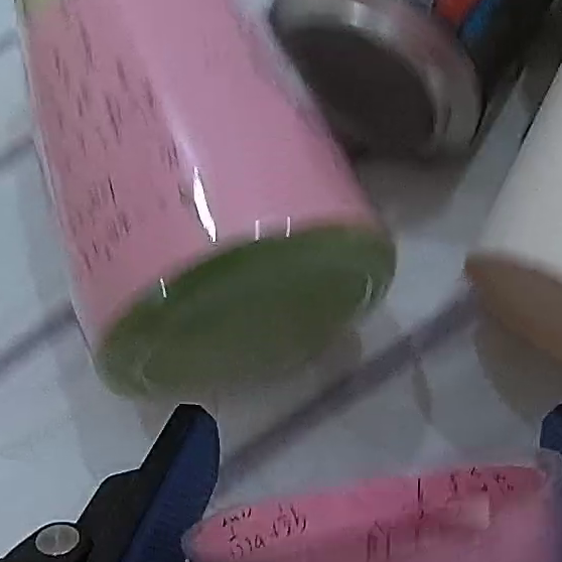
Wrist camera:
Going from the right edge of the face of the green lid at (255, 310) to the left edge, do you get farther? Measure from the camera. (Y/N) N
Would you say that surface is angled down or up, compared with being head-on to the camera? Down
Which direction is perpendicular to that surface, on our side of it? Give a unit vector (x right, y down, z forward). x=0.42, y=0.79, z=-0.45
